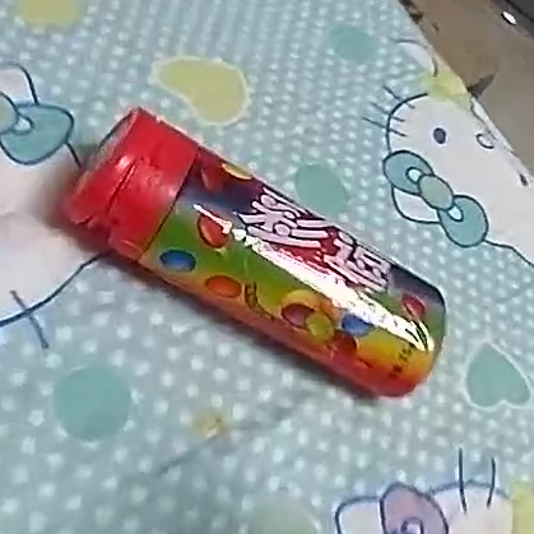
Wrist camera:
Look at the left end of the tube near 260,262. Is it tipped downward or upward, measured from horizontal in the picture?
up

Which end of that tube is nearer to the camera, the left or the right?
left

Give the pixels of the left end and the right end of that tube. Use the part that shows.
88,155 and 434,367

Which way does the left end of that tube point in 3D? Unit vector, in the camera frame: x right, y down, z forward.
[-0.84, -0.51, -0.19]

